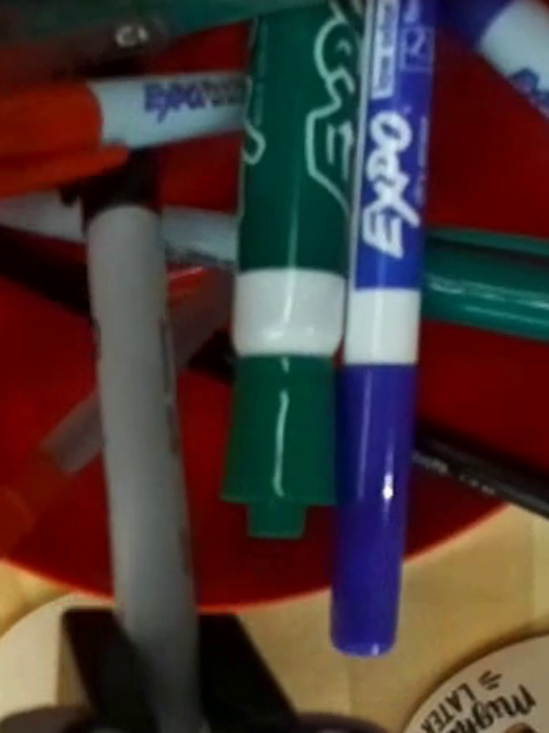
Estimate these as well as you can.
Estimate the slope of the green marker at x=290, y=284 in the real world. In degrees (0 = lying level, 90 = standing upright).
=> 34 deg.
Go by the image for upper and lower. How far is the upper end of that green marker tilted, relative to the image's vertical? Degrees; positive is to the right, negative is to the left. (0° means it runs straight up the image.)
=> 4
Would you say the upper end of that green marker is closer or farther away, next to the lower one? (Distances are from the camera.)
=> Farther away.
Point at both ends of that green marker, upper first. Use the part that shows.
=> x=310, y=2 and x=273, y=536
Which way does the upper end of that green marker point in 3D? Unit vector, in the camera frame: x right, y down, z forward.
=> [0.04, -0.98, 0.17]
